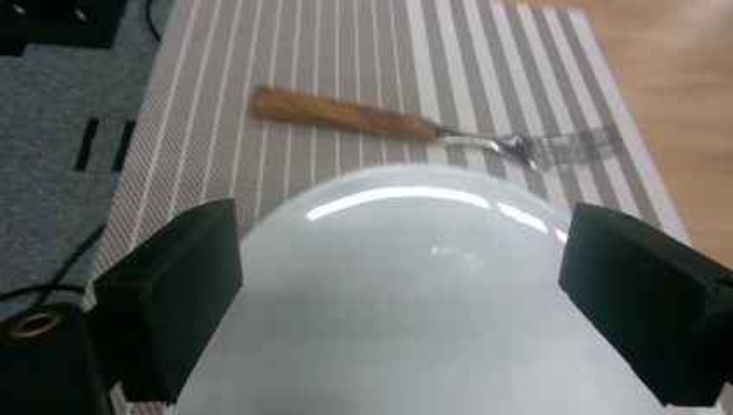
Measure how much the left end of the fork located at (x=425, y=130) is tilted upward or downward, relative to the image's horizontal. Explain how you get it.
Ends: left (x=253, y=98); right (x=615, y=166)
Result: Up by 11°.
